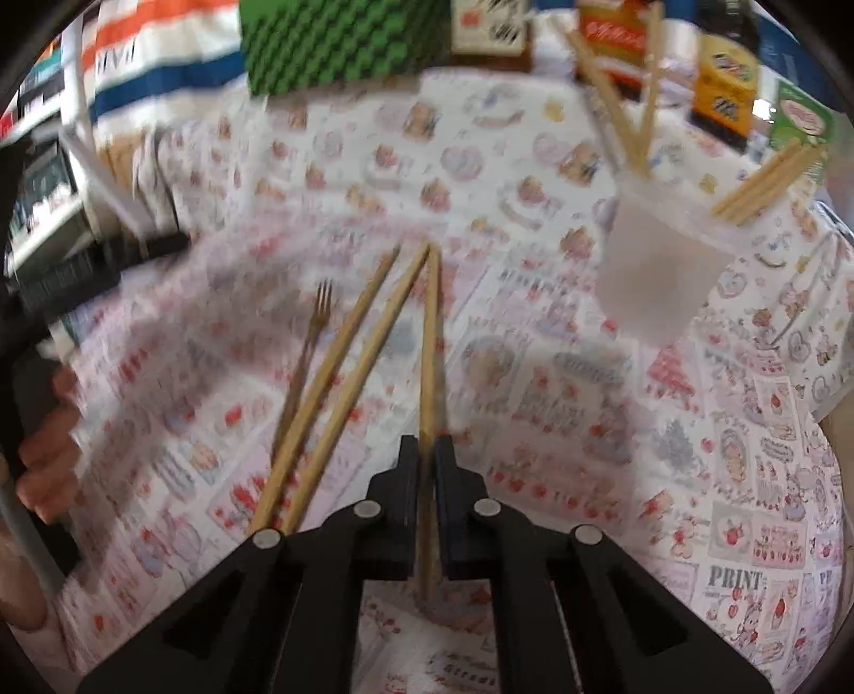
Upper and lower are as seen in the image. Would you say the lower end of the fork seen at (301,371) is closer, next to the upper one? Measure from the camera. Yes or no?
Yes
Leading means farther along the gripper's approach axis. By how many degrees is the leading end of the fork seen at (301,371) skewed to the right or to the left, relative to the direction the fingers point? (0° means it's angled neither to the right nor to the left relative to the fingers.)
Right by 2 degrees
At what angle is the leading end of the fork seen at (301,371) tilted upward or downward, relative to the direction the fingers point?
Up by 34 degrees
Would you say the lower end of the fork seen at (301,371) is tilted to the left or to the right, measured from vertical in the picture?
Left
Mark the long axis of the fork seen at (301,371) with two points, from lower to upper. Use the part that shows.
(274,461) and (334,282)
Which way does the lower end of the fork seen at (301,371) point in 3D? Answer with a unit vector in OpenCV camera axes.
x=-0.03, y=0.73, z=-0.68
